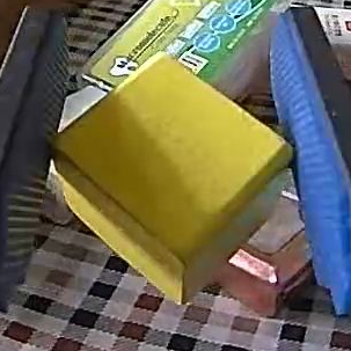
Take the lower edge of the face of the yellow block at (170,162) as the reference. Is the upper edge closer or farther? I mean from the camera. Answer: farther
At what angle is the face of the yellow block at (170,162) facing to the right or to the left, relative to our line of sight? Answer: 0°
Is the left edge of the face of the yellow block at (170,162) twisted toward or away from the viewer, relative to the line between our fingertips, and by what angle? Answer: away by 1°
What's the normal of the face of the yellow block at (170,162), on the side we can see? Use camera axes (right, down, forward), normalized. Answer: [0.00, -0.35, -0.94]
